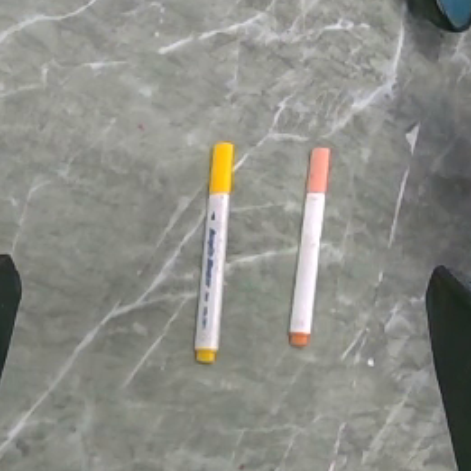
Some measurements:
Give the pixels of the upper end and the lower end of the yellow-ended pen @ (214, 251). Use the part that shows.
(223, 142) and (205, 362)
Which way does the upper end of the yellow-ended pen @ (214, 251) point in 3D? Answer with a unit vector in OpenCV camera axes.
x=0.08, y=-0.98, z=0.18
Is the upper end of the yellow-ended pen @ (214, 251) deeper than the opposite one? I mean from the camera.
Yes
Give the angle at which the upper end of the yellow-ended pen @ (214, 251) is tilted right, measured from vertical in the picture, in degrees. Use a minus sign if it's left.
5
